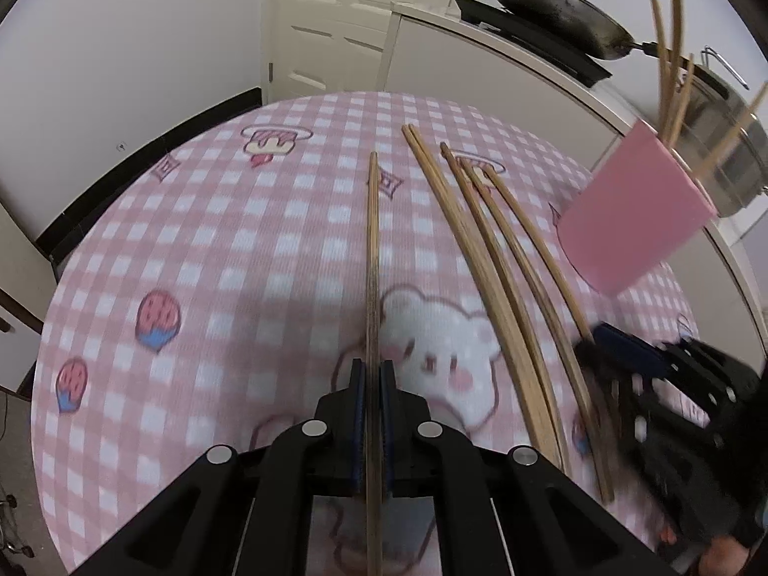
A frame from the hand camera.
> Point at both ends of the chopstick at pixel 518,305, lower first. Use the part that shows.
567,475 and 439,144
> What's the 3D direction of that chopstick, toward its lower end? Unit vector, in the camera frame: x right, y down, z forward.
[0.22, 0.88, -0.43]
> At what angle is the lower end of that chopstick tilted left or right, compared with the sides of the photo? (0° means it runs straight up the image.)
right by 21 deg
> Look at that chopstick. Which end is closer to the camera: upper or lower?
lower
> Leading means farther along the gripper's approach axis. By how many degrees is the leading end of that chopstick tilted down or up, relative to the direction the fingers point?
up by 49 deg
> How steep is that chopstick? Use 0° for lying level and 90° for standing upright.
1 deg
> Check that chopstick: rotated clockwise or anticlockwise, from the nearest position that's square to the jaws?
anticlockwise
